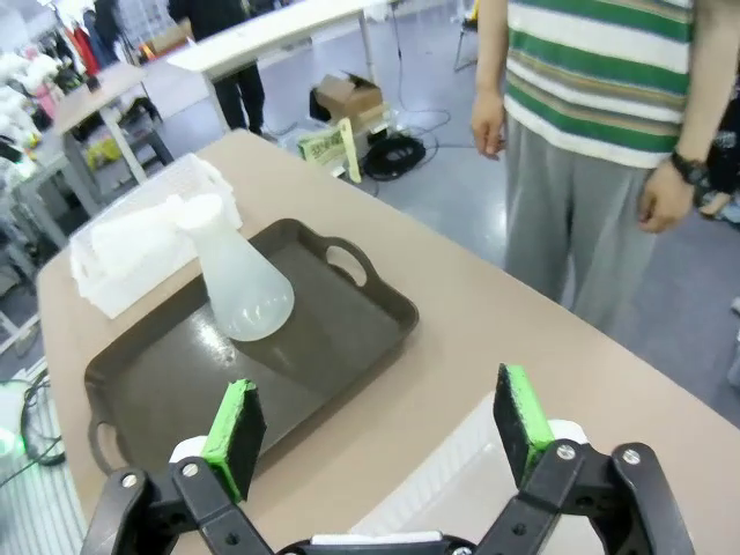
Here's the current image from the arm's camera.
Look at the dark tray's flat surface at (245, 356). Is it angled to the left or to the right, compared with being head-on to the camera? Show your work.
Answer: Normal (right, down, forward): [-0.18, -0.66, -0.73]
Result: left
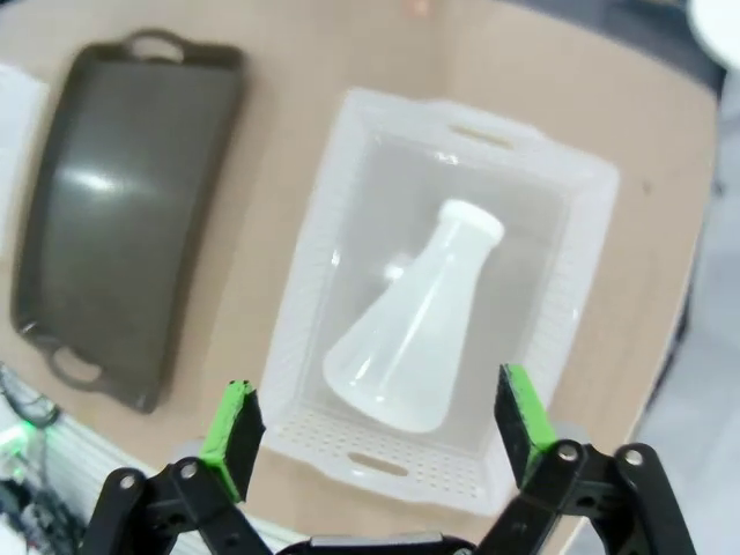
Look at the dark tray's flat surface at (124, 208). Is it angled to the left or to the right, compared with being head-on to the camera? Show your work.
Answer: Normal (right, down, forward): [-0.15, 0.04, -0.99]
Result: left
